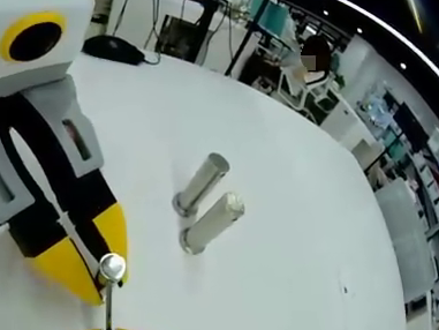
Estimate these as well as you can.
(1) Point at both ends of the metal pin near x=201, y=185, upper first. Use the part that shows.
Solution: x=223, y=157 and x=178, y=213
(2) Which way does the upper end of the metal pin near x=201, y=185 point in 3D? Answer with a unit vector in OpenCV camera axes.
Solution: [0.54, -0.65, -0.53]
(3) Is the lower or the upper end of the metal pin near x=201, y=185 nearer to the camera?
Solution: upper
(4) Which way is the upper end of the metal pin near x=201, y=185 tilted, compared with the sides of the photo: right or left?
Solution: right
